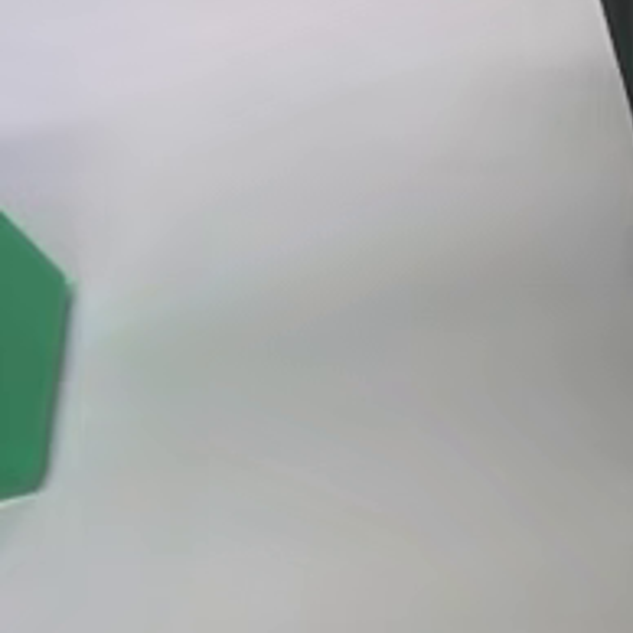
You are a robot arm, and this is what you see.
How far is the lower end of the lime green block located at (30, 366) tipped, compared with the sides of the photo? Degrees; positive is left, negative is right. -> 2
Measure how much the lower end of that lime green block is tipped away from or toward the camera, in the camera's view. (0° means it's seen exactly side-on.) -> 34° toward the camera
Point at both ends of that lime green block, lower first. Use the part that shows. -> (24, 503) and (36, 224)
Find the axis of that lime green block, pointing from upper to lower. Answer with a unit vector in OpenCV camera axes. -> x=-0.04, y=0.80, z=-0.60
